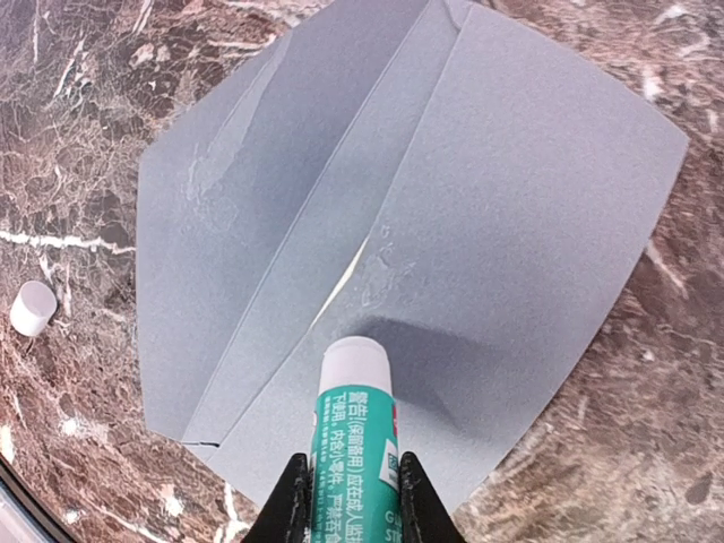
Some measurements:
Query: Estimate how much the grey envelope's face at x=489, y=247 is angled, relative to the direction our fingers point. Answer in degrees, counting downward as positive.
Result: -23
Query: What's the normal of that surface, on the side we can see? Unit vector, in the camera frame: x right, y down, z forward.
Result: x=-0.21, y=0.05, z=-0.98
